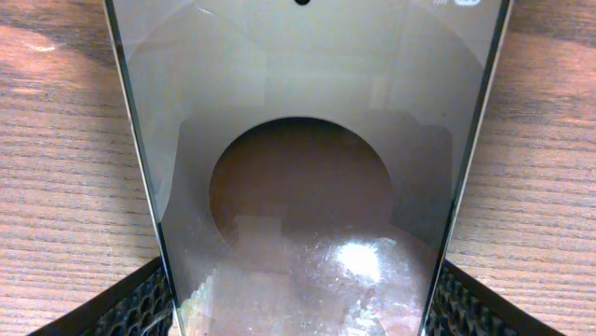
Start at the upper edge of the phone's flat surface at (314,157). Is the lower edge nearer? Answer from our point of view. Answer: No
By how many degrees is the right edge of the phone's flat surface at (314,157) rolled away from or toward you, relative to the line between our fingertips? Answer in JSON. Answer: {"direction": "none", "degrees": 0}
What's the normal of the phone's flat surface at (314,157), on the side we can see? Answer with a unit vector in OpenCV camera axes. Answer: (-0.01, 0.39, -0.92)
